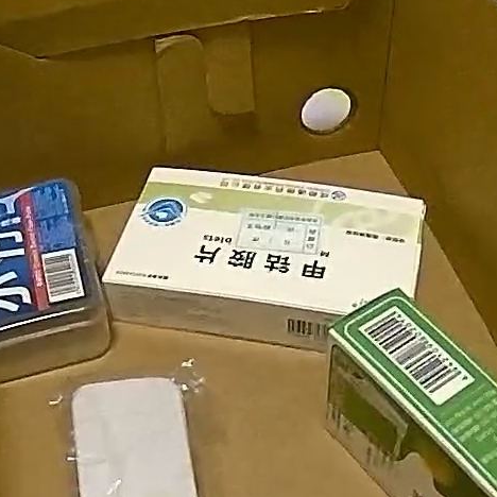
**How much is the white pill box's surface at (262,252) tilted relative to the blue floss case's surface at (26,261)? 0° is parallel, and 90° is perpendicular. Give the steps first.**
Normal (right, down, forward): [-0.04, -0.69, -0.72]
Other normal: [0.02, -0.70, -0.71]
Result: 4 degrees

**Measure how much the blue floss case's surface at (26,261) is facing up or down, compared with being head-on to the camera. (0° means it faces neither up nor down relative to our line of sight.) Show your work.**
Normal (right, down, forward): [0.02, -0.70, -0.71]
Result: up by 45 degrees

